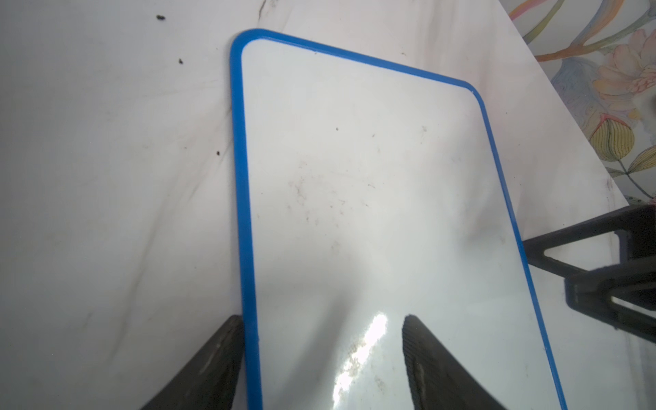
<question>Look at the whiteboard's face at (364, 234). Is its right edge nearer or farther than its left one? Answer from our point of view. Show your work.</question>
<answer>Normal (right, down, forward): x=0.42, y=-0.22, z=-0.88
Result: Farther.</answer>
